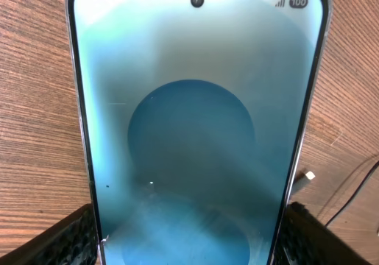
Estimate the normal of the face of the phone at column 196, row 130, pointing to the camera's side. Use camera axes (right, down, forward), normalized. (0.02, 0.35, -0.94)
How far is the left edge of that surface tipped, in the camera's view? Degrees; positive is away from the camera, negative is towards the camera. -3
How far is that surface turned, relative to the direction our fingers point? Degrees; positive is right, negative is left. 1
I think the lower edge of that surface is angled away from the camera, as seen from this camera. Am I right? Yes.
